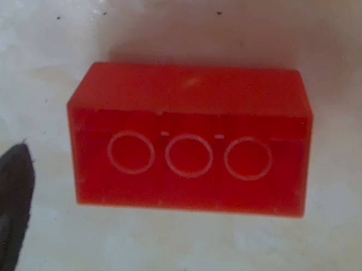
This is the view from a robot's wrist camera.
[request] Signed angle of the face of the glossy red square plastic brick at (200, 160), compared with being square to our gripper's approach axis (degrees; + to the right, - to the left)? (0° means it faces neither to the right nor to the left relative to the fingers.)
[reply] -4
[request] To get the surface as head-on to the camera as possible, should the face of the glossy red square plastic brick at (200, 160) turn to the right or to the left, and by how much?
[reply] turn it right by 6°
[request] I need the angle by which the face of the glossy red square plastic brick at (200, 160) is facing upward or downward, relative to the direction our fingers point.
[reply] up by 12°
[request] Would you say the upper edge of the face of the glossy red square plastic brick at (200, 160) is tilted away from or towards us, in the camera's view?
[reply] towards
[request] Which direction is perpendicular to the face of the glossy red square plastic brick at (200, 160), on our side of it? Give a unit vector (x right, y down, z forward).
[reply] (-0.12, 0.63, -0.77)
